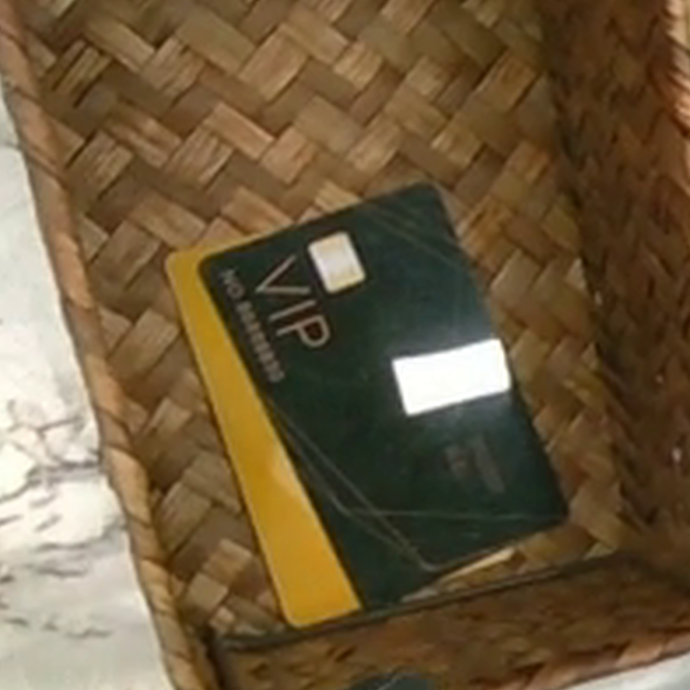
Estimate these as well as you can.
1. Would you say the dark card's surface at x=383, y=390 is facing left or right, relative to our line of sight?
Right.
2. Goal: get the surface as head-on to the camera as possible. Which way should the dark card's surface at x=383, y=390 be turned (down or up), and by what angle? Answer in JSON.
{"turn": "up", "degrees": 3}
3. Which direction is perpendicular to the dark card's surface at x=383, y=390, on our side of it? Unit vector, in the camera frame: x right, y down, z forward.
[0.17, 0.03, -0.99]
